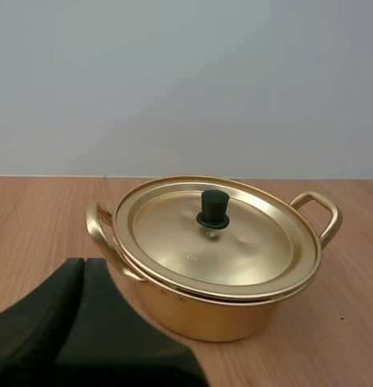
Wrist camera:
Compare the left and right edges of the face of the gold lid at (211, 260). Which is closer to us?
The left edge.

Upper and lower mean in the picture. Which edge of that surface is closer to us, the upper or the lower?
The lower edge.

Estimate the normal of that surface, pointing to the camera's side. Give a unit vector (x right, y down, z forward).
[0.10, -0.87, -0.49]

